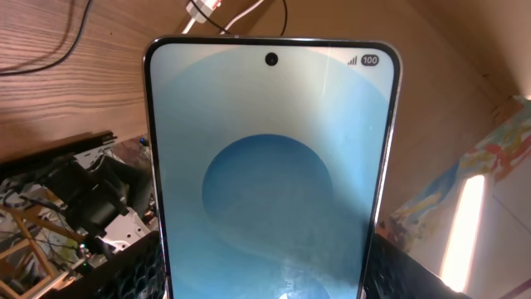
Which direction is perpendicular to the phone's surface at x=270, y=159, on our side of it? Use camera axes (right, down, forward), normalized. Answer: [-0.02, 0.31, -0.95]
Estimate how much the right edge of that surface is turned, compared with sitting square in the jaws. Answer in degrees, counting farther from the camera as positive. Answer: -1
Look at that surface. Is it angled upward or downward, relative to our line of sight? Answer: Down.
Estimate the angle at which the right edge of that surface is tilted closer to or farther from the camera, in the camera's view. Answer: 0 deg.
